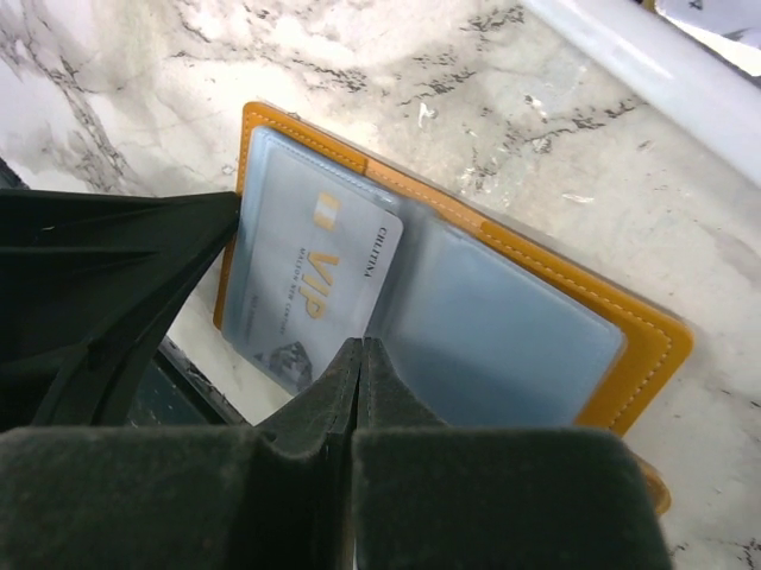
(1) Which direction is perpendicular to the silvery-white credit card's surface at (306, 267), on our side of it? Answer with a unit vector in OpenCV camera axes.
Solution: [-0.56, 0.25, -0.79]
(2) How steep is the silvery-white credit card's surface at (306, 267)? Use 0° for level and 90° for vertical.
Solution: 2 degrees
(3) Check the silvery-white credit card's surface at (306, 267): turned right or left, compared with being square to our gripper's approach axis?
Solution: Left
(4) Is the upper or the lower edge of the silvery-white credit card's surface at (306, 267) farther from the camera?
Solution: The lower edge
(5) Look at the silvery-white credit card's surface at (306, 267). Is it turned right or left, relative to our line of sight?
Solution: Left
